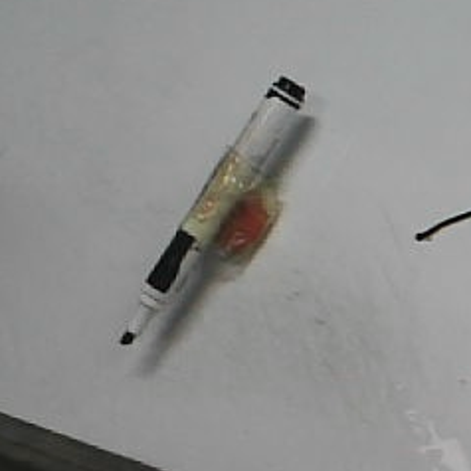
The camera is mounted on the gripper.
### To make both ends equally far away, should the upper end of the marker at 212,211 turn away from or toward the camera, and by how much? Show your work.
Ends: upper 298,86; lower 120,342
Axis, lower to upper (right, down, forward): x=0.54, y=-0.83, z=-0.14
Result: turn it away from the camera by 8°

